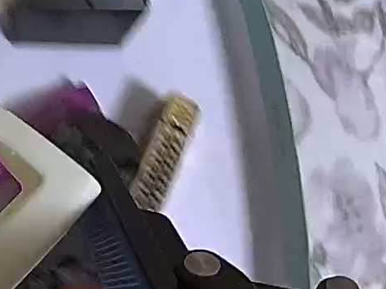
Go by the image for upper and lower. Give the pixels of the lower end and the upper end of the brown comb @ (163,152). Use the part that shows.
(140,208) and (183,95)
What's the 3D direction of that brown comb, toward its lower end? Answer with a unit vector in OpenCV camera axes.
(-0.28, 0.85, -0.45)
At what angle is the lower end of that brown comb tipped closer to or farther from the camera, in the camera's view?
25° closer
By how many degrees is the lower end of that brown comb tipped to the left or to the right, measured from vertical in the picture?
21° left
